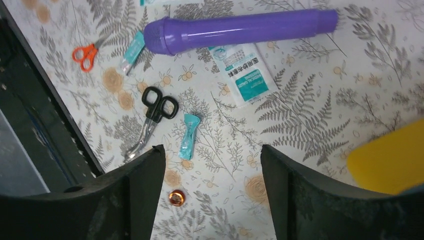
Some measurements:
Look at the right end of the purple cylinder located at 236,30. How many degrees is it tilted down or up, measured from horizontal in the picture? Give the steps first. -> Ends: right 337,20; left 144,40
Result: Up by 6°
